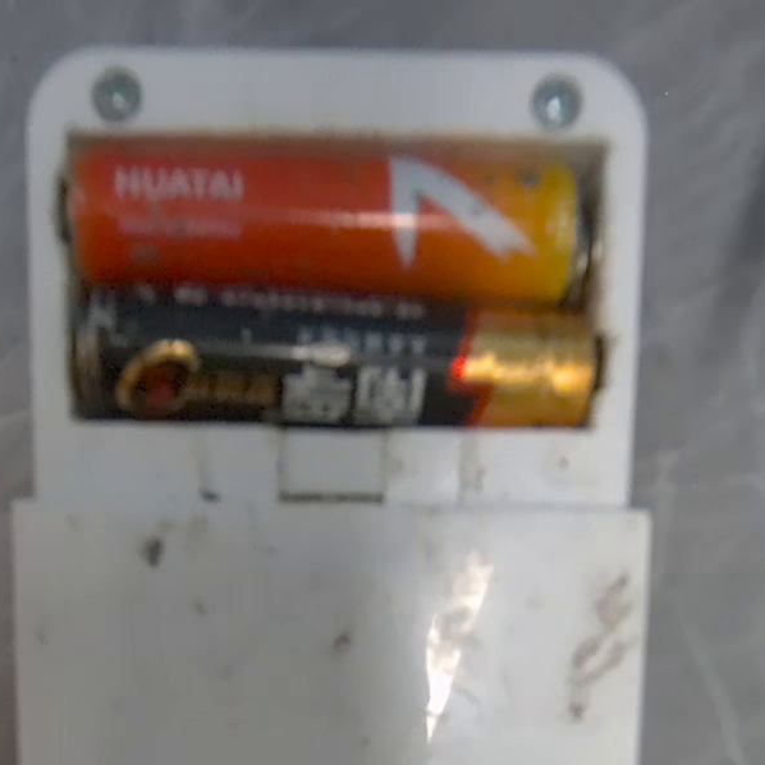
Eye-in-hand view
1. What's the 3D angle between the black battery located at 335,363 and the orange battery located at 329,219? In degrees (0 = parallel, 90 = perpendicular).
2 degrees.
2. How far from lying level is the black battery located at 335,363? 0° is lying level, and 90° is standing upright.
25 degrees.
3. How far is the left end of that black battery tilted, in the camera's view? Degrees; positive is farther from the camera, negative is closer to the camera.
-1
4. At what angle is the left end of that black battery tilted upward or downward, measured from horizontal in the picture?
Upward by 2 degrees.
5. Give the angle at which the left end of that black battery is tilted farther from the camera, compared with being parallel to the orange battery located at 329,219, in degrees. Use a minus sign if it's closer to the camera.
1
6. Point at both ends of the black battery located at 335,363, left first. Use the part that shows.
71,355 and 599,371
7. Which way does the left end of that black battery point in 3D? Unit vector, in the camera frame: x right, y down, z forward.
[-1.00, -0.04, -0.06]
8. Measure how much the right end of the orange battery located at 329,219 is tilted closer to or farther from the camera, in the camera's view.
Farther from the camera by 1 degree.
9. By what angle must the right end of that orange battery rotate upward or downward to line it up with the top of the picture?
Turn it upward by 4 degrees.
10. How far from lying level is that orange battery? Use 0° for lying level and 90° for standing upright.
26 degrees.
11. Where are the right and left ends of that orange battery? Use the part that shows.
592,238 and 63,199
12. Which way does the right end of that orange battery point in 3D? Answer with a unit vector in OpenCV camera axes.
[0.99, 0.07, 0.08]
